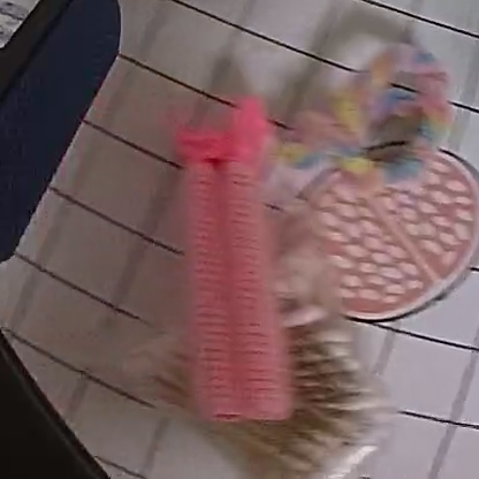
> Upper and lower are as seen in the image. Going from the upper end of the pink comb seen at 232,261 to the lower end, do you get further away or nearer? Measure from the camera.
nearer
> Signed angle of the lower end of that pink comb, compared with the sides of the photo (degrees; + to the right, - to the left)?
6
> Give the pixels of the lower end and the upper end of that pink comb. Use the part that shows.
253,421 and 219,97
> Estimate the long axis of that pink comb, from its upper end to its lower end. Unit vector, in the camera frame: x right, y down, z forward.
(0.06, 0.92, -0.40)
